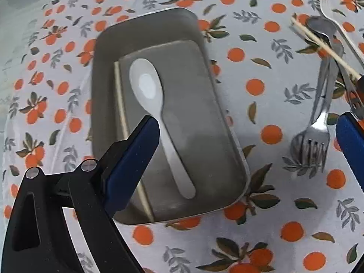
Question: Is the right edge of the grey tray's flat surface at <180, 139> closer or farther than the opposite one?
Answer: closer

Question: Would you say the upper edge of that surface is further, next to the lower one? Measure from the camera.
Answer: yes

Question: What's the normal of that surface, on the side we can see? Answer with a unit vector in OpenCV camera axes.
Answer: x=-0.21, y=-0.28, z=-0.94

